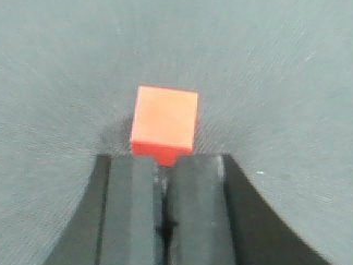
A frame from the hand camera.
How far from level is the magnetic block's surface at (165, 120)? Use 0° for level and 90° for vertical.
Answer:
4°
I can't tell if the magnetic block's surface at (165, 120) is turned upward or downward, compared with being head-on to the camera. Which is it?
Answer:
upward
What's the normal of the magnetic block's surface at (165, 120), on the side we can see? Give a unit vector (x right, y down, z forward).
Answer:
[0.06, -0.45, -0.89]
